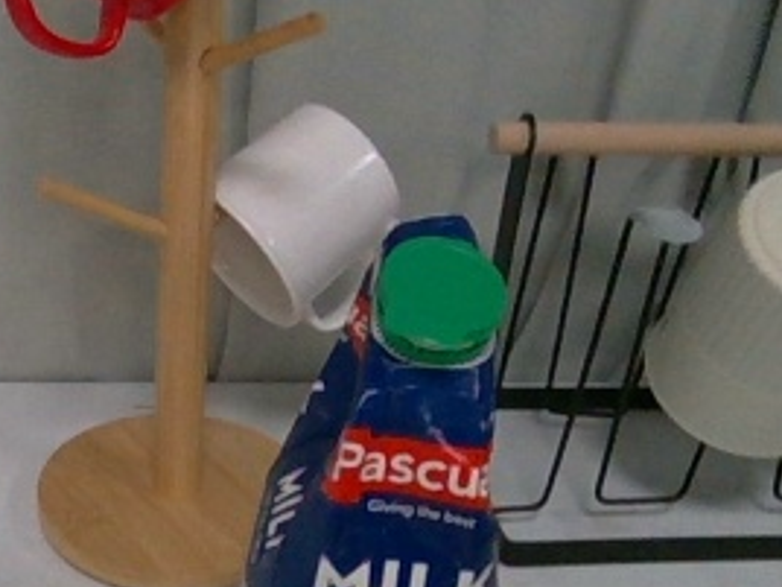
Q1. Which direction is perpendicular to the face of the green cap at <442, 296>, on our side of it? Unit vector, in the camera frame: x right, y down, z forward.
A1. [0.05, -0.57, -0.82]

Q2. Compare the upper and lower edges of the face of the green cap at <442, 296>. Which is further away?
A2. upper

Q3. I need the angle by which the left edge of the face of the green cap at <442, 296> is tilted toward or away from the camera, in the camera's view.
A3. 6° toward

